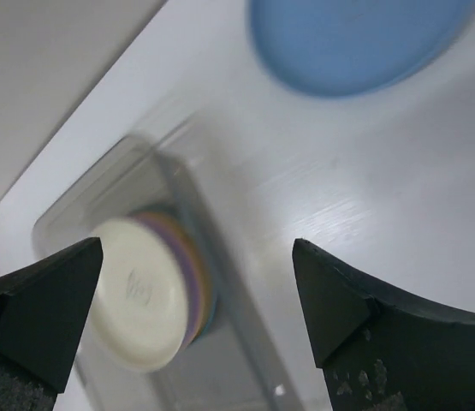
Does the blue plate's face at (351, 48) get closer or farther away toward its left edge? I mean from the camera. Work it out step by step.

Normal (right, down, forward): [-0.47, 0.07, -0.88]
Result: Farther away.

